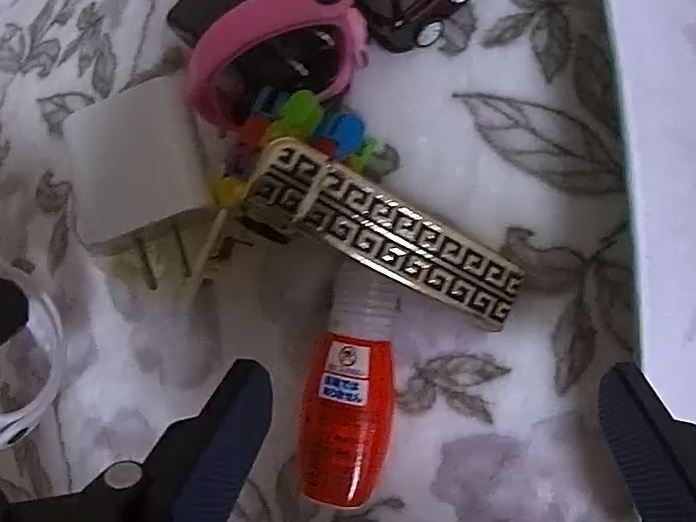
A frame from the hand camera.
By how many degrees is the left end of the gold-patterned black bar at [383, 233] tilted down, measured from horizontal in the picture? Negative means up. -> -29
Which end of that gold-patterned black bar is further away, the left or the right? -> Right
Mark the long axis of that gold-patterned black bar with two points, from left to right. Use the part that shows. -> [253, 161] and [515, 304]
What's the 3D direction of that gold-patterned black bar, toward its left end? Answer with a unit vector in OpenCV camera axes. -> [-0.87, -0.46, -0.18]
